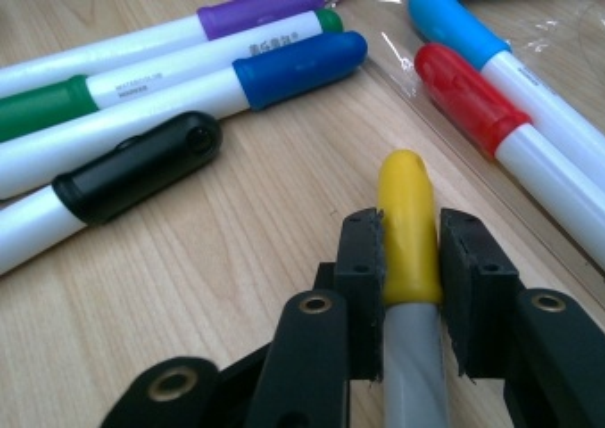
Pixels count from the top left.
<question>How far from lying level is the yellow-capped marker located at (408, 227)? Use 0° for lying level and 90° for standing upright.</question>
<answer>6°</answer>
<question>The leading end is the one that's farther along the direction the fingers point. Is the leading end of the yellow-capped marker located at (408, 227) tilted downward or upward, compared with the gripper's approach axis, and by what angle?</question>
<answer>39° upward</answer>
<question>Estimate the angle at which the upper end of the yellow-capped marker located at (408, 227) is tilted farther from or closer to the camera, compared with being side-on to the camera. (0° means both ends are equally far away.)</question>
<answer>32° farther from the camera</answer>
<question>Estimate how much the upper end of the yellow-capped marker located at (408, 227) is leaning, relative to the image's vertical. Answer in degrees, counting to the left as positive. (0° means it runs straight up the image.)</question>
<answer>5</answer>
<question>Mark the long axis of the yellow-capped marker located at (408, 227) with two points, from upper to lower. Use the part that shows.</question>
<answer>(402, 150) and (415, 305)</answer>
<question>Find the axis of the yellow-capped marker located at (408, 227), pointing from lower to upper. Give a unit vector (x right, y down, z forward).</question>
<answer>x=0.07, y=-0.84, z=0.54</answer>
